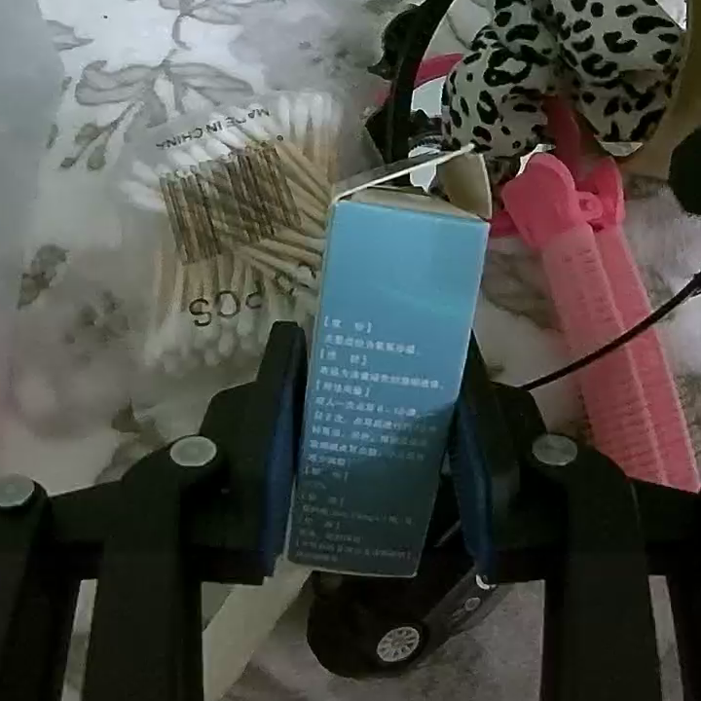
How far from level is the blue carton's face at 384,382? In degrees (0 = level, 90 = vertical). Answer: 33 degrees
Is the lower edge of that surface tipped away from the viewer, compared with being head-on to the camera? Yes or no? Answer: yes
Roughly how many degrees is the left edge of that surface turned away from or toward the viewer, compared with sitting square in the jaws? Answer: away from the viewer by 2 degrees
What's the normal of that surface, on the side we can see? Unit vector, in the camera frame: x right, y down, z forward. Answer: [-0.04, 0.31, -0.95]
